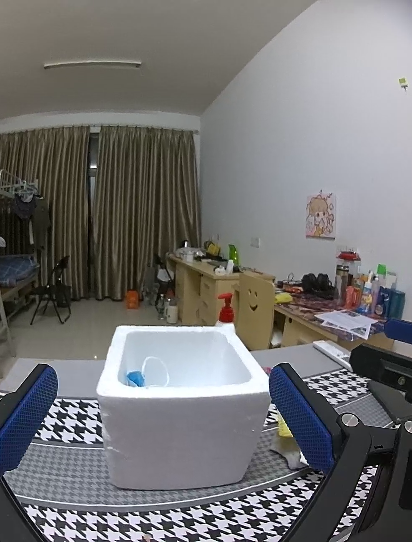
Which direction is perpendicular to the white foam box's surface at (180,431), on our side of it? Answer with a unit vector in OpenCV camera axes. x=0.21, y=0.15, z=-0.97
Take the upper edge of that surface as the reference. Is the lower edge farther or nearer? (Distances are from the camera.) farther
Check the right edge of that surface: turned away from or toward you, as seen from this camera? away
